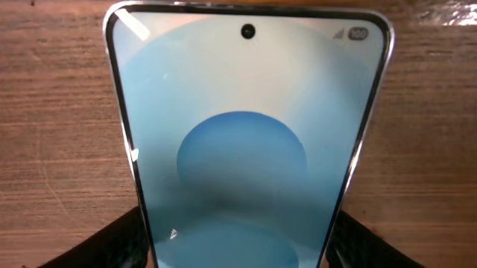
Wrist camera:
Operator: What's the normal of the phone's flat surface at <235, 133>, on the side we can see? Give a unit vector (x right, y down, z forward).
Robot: (-0.01, 0.40, -0.91)
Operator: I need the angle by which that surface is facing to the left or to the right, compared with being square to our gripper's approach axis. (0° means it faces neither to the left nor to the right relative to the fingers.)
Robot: 0°
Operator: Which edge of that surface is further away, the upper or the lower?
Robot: the lower edge
